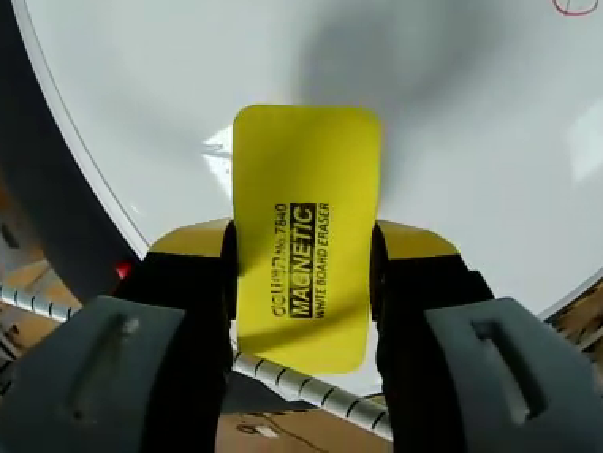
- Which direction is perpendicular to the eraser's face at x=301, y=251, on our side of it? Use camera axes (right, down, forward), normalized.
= [0.02, 0.31, -0.95]
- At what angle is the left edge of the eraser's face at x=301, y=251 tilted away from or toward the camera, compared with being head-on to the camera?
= 1° toward the camera
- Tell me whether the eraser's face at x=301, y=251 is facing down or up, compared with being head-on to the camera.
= down
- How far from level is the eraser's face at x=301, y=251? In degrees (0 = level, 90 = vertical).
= 16°
